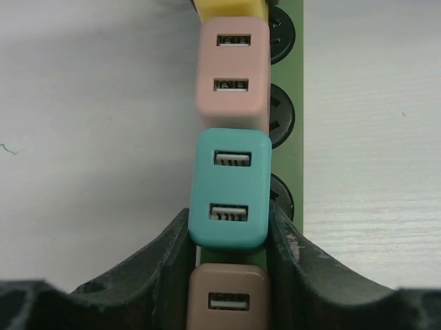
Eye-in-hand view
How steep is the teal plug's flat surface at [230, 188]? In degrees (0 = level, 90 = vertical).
8 degrees
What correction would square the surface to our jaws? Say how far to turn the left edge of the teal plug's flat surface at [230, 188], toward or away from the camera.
Turn it 2 degrees toward the camera
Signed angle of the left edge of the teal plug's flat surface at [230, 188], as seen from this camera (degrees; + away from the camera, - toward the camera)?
3
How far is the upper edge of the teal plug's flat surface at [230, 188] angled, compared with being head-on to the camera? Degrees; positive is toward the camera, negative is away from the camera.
-13
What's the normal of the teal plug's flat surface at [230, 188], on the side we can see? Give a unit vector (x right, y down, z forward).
x=-0.08, y=-0.29, z=-0.96
